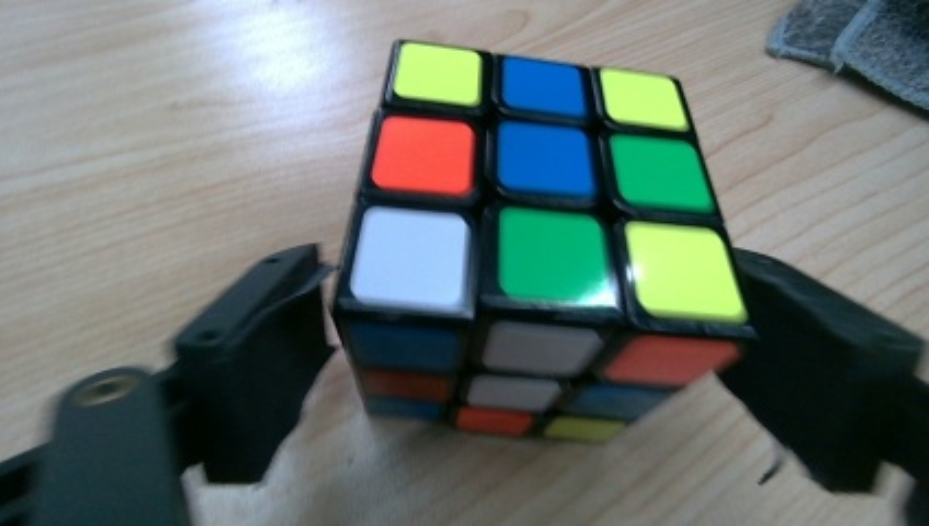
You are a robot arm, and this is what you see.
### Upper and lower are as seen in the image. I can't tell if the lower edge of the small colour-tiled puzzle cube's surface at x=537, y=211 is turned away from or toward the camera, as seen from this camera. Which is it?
toward

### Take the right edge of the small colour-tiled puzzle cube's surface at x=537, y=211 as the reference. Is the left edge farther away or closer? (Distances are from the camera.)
closer

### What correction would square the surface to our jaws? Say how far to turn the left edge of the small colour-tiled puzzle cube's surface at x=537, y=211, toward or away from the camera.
turn it away from the camera by 4°

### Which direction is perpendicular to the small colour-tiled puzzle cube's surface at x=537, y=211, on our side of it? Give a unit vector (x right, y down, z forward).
(0.08, -0.51, -0.86)

